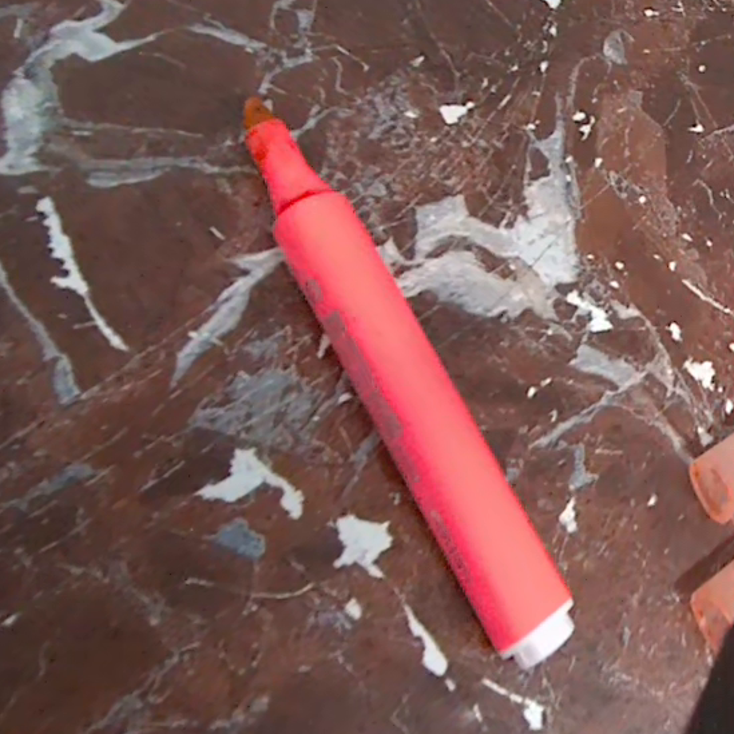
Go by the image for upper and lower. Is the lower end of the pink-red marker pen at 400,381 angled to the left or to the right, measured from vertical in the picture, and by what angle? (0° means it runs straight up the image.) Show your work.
Ends: lower 550,654; upper 246,101
Result: To the right by 29°
